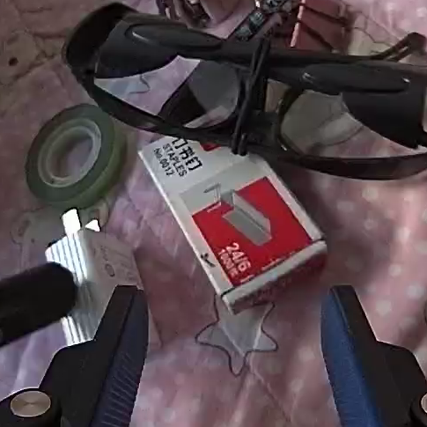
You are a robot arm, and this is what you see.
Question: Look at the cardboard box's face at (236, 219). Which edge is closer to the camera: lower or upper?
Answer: lower

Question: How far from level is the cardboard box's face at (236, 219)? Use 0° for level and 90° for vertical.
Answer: 12°

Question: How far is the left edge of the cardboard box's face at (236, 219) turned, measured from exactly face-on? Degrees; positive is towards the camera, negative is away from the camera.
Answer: -12

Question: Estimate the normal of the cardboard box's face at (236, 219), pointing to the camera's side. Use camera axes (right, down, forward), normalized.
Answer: [-0.21, -0.50, -0.84]

